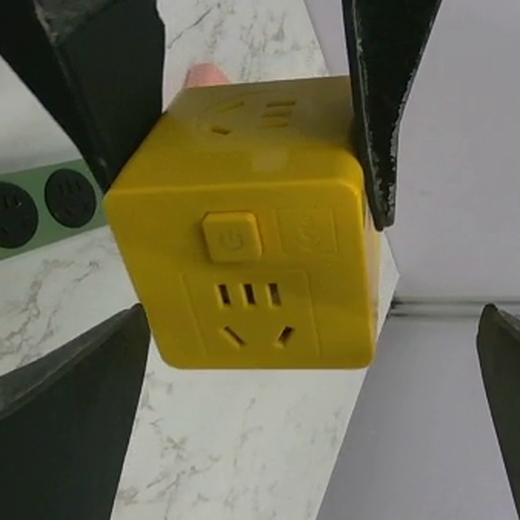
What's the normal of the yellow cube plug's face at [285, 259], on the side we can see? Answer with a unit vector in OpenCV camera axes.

x=-0.18, y=0.60, z=-0.78

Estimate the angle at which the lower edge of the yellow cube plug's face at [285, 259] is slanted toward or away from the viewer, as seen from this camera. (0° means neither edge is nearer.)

Away by 37 degrees

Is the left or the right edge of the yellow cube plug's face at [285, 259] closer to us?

Right

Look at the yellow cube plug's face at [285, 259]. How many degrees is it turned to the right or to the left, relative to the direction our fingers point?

Left by 7 degrees

